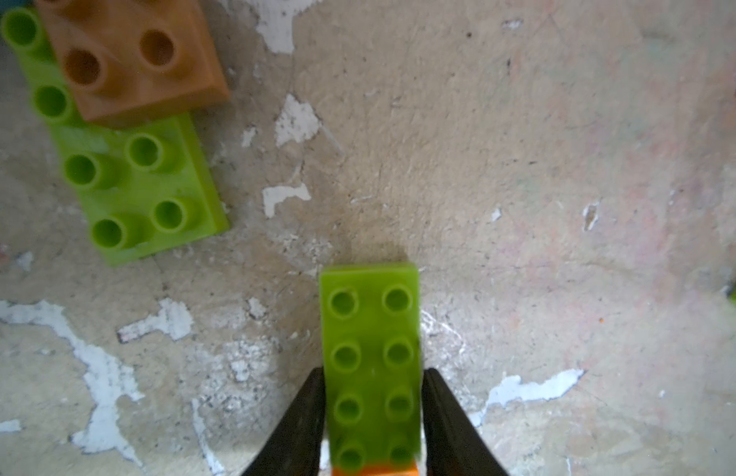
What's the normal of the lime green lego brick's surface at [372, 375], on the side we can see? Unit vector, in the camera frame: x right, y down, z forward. (0.01, 0.10, -1.00)
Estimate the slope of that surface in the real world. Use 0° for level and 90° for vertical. 5 degrees
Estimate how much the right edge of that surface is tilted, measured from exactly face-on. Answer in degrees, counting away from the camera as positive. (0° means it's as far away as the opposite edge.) 2
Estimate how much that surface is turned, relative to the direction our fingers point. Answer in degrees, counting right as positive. 3
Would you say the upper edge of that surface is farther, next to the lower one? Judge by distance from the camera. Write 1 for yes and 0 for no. 0
